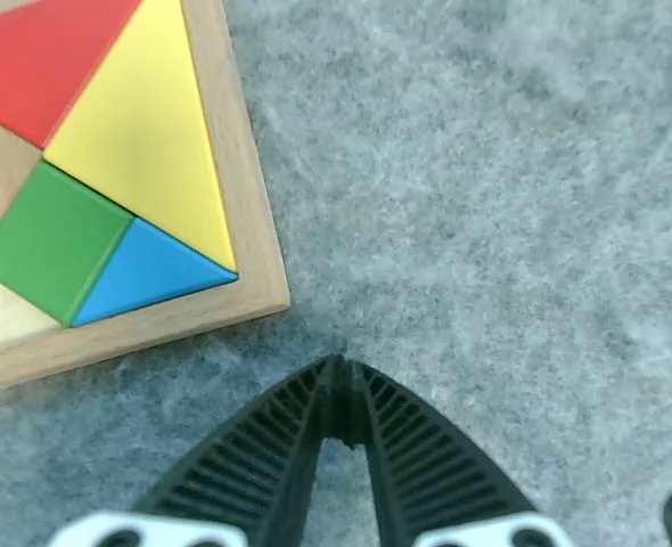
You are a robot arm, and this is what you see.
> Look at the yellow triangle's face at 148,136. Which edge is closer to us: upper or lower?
Lower.
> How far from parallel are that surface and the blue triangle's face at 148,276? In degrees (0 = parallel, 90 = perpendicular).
2°.
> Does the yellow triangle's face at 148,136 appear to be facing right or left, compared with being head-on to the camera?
Left.
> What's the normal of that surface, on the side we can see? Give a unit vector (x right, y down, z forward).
x=-0.19, y=-0.15, z=-0.97
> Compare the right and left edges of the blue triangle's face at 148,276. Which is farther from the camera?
Left.
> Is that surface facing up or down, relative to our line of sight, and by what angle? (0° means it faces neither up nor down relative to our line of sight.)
Up by 7°.
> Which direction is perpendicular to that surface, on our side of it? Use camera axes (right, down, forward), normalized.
x=-0.20, y=-0.11, z=-0.97
